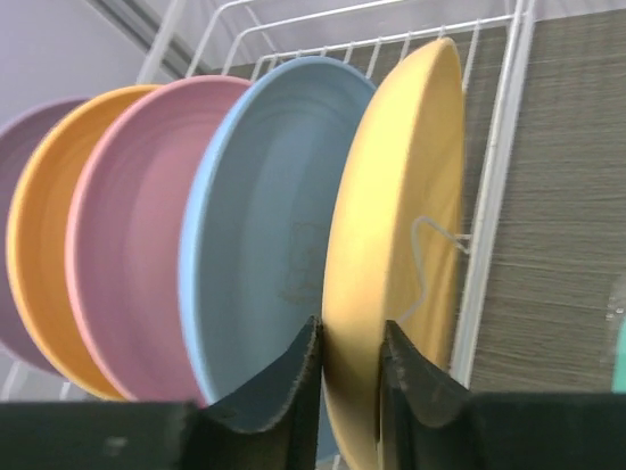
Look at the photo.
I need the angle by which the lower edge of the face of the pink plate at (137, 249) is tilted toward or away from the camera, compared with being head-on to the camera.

6° toward the camera

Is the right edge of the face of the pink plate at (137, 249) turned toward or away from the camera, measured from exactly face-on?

Away from the camera

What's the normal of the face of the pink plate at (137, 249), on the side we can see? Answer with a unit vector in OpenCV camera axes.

x=0.67, y=-0.11, z=-0.73

